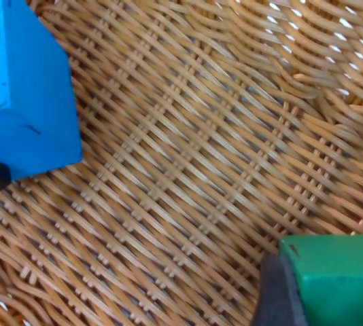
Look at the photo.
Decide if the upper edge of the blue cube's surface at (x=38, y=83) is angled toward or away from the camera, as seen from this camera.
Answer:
Away.
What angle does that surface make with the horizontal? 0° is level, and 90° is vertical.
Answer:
89°.
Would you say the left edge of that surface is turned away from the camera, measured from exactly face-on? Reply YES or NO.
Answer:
NO
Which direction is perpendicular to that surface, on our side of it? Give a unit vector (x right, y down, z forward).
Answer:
x=0.95, y=-0.25, z=-0.19
